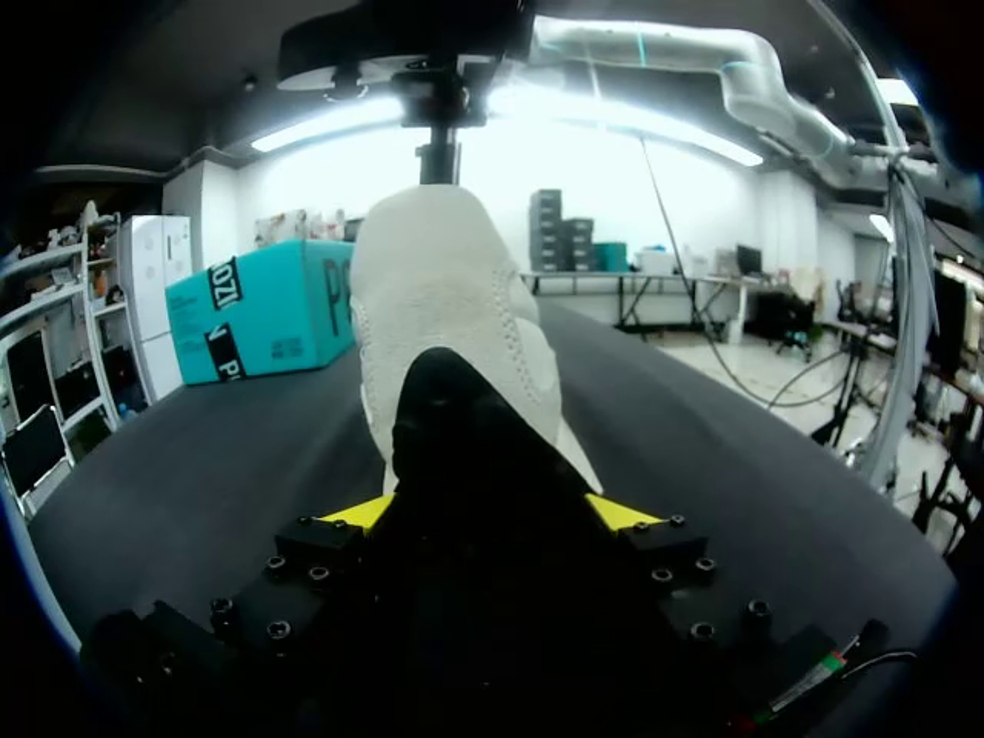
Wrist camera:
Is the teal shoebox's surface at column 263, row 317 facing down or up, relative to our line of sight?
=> down
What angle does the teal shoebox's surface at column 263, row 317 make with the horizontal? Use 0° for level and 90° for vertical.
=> 88 deg
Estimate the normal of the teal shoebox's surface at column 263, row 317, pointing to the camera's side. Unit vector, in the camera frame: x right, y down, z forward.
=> [0.10, 0.34, -0.94]
